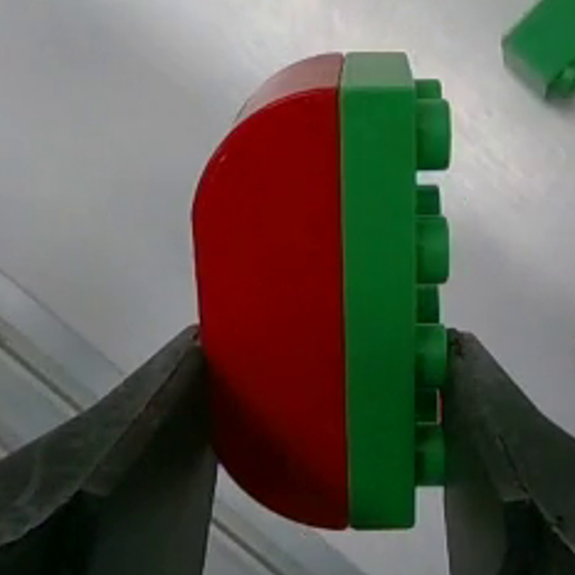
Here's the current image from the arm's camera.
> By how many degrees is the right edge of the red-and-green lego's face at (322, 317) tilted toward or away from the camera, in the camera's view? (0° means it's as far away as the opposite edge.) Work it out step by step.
Normal (right, down, forward): [-0.11, 0.37, -0.92]
Result: 5 degrees toward the camera
